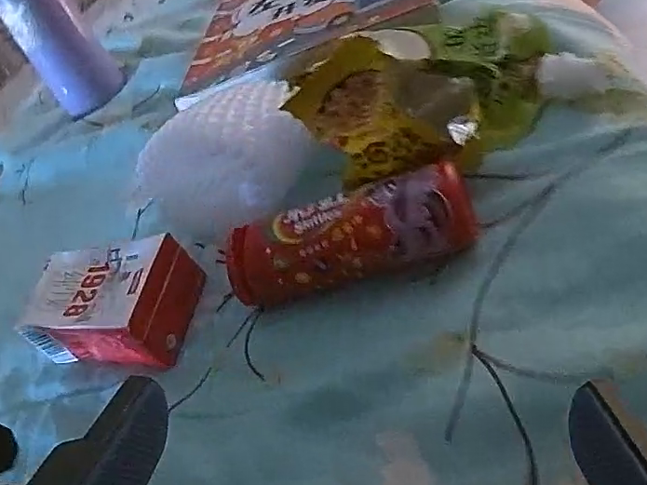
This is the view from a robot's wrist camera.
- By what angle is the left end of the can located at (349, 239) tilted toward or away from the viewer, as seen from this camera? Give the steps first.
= Ends: left (228, 279); right (471, 200)
Axis, right to left (right, down, forward): x=-0.90, y=0.30, z=0.31
Result: Away by 16°.
